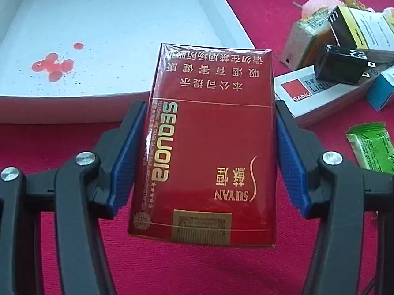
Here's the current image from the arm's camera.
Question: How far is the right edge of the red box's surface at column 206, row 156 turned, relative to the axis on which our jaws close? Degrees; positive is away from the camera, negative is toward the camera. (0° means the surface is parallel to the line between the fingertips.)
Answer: 0

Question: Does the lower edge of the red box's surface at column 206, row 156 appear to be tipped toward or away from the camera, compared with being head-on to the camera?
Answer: toward

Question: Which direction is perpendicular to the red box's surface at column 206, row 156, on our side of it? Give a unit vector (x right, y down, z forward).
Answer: (-0.02, -0.26, -0.97)

